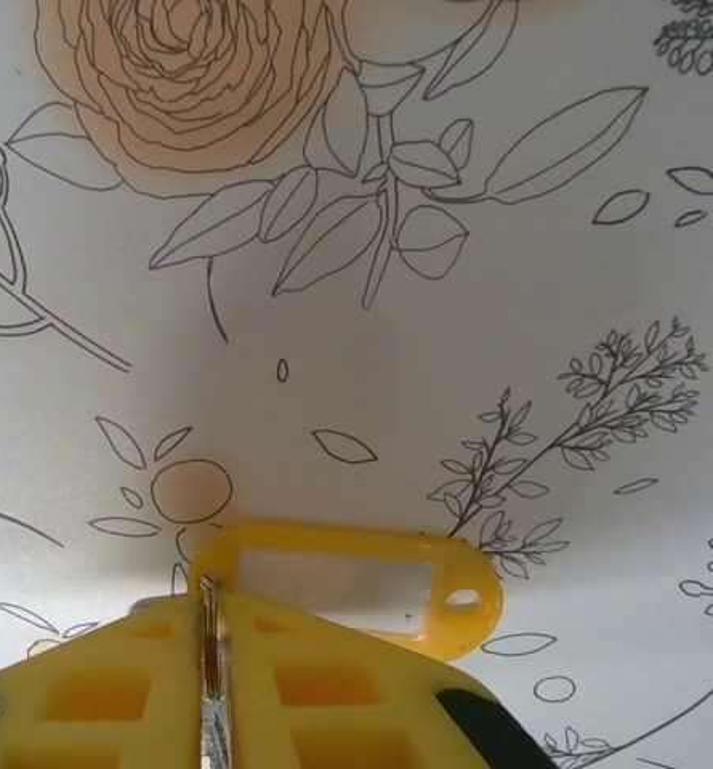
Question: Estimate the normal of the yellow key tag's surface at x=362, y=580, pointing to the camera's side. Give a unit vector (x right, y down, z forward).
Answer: [0.13, 0.31, -0.94]

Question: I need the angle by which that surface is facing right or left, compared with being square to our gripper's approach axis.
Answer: Left by 6°.

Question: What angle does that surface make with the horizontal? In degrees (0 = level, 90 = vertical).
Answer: 0°.

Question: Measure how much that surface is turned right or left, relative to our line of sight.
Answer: Right by 8°.

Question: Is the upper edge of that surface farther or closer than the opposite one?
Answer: Closer.

